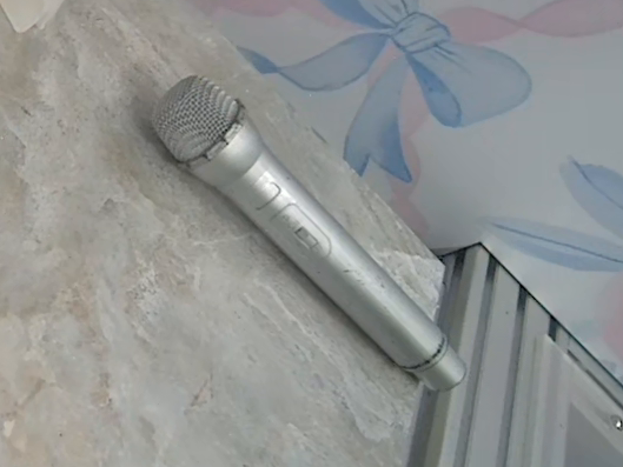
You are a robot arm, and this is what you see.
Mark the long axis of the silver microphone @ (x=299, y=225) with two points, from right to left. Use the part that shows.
(x=458, y=384) and (x=167, y=93)

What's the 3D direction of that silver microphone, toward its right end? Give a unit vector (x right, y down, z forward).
x=0.60, y=0.63, z=0.49

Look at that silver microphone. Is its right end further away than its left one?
Yes

